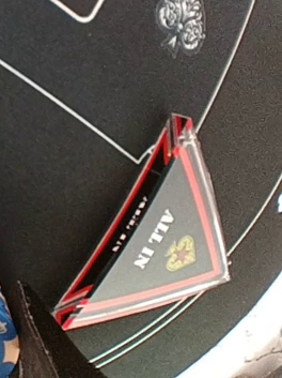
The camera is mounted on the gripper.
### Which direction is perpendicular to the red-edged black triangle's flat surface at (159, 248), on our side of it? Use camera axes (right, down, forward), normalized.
x=0.57, y=0.31, z=-0.76

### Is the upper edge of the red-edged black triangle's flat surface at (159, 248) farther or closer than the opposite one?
closer

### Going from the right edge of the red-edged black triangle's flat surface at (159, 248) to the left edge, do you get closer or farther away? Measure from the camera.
closer

